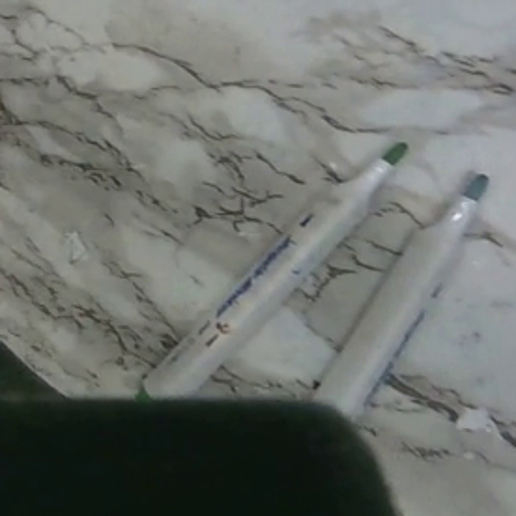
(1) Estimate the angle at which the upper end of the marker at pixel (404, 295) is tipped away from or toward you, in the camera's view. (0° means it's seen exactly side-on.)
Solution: 4 deg toward
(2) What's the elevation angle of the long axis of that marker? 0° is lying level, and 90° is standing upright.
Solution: 0 deg
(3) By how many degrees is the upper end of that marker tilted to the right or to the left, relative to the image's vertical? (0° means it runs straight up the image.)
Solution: 33 deg right
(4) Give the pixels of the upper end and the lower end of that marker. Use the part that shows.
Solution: (481, 174) and (331, 410)
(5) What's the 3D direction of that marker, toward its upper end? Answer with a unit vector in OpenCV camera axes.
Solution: [0.48, -0.87, -0.11]
